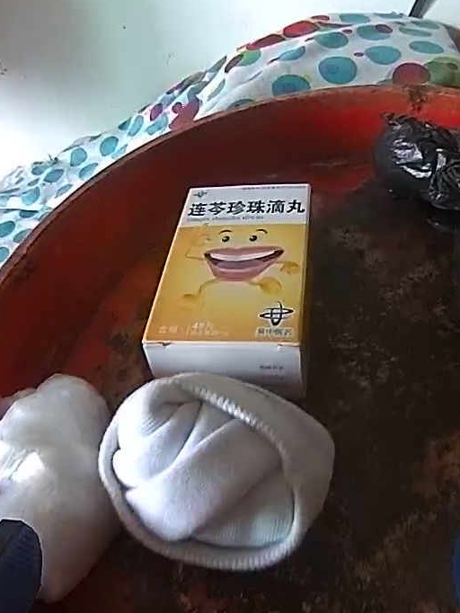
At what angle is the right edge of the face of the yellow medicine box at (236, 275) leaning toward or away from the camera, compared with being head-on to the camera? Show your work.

Normal (right, down, forward): (-0.15, -0.68, -0.72)
Result: 12° toward the camera

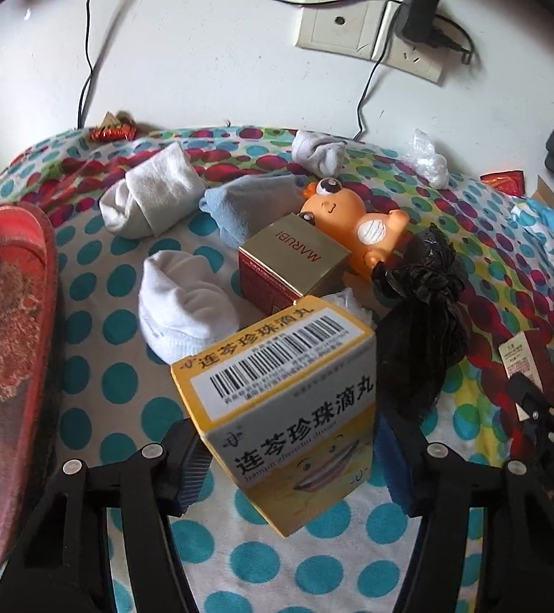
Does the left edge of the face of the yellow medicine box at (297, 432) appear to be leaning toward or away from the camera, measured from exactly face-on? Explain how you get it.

Normal (right, down, forward): (0.43, 0.34, -0.84)
Result: toward the camera

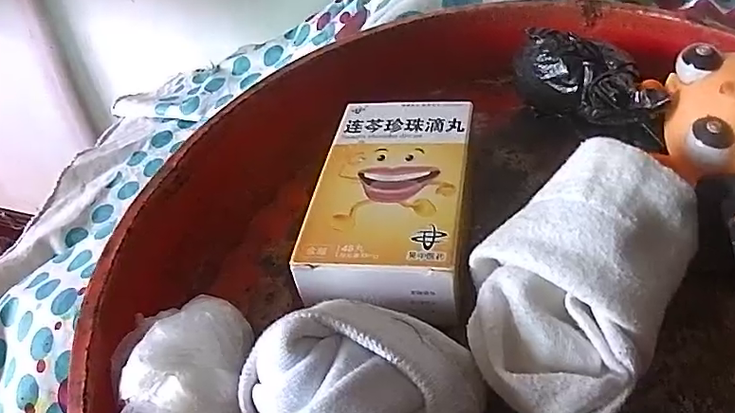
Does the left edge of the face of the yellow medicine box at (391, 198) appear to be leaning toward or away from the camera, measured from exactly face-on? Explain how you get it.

Normal (right, down, forward): (-0.17, -0.71, -0.68)
Result: away from the camera

